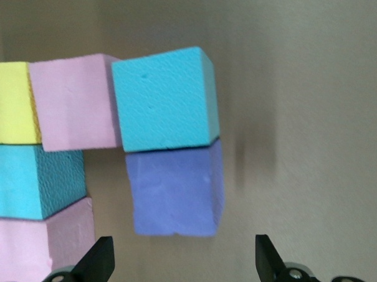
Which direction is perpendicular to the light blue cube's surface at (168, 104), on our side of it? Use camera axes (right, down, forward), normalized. x=-0.24, y=0.10, z=-0.97
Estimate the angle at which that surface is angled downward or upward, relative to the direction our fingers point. 1° downward
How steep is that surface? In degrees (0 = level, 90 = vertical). 1°
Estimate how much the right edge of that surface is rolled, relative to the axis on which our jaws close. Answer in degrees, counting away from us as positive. -12
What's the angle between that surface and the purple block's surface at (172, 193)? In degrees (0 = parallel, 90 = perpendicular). 1°
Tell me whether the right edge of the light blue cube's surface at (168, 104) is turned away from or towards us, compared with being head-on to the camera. towards us
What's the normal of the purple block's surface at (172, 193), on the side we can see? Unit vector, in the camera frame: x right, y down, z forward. x=-0.23, y=0.12, z=-0.97
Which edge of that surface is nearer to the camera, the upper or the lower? the upper edge
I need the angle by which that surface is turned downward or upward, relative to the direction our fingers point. 2° downward
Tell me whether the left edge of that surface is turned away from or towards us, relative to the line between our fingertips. away from us
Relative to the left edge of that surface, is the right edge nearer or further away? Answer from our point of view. nearer
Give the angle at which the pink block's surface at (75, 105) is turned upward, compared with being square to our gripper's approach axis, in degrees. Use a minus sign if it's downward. -3
